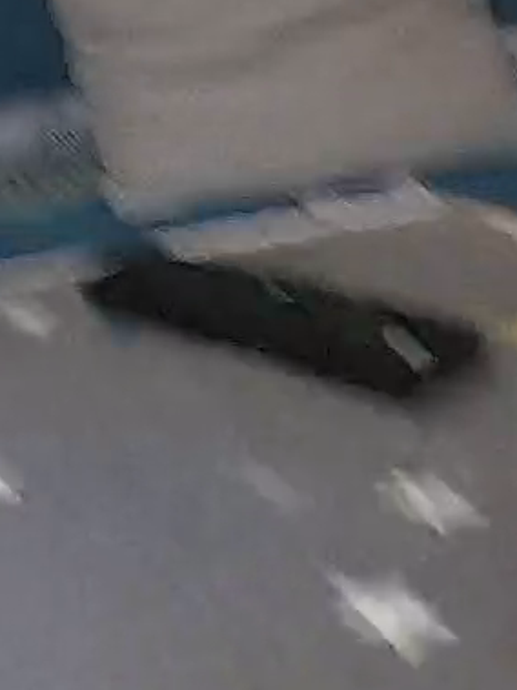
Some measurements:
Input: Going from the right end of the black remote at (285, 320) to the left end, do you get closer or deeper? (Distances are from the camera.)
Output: Deeper
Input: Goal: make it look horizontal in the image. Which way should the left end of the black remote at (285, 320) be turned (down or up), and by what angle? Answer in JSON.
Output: {"turn": "down", "degrees": 16}
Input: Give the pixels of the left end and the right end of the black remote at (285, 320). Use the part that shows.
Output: (89, 269) and (478, 378)
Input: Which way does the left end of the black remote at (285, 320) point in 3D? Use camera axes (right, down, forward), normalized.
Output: [-0.73, -0.19, 0.66]
